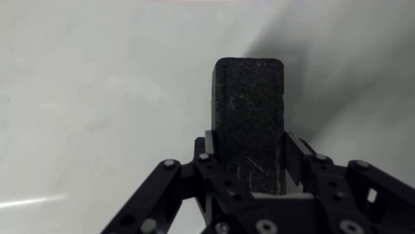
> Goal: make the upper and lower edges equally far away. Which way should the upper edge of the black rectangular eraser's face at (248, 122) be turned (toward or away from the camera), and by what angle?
turn it toward the camera by 5°
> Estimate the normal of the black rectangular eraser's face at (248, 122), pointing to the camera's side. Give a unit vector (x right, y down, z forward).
[-0.02, -0.10, -0.99]
